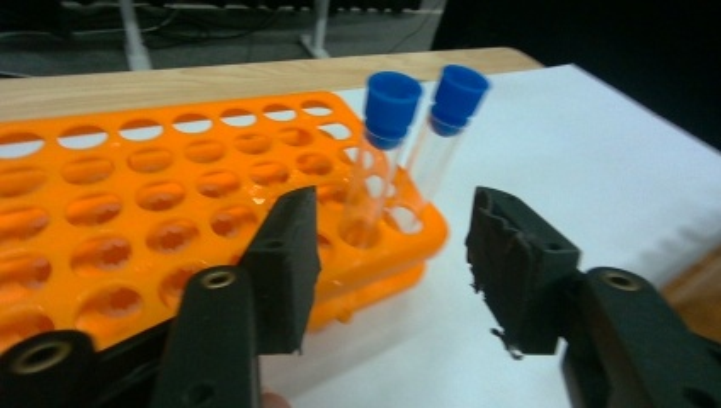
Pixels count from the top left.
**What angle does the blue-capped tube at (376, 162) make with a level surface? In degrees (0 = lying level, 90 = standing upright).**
83°.

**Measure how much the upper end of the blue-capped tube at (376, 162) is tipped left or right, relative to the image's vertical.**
15° right.

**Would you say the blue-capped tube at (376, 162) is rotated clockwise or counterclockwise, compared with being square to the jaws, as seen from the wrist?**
Clockwise.

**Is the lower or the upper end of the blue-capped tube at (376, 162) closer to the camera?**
Upper.

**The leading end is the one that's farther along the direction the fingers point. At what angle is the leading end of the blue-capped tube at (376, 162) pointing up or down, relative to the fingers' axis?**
56° down.

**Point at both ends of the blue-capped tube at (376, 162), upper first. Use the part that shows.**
(399, 73) and (353, 246)

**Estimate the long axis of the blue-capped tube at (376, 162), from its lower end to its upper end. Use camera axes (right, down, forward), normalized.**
[0.15, -0.61, -0.78]

